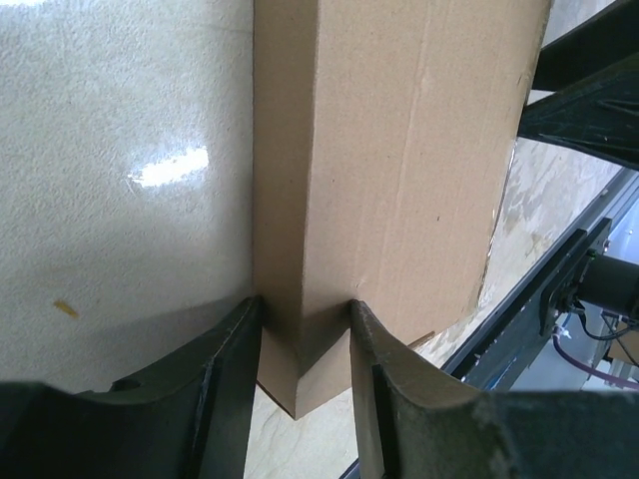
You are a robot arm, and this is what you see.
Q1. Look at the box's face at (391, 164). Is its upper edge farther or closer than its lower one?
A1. Closer.

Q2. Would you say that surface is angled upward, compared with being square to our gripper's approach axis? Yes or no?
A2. Yes.

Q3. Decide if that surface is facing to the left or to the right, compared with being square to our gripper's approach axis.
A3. To the right.

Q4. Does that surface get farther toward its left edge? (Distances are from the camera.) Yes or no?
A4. No.

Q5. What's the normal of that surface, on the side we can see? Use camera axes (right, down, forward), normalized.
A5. (0.64, 0.34, -0.69)

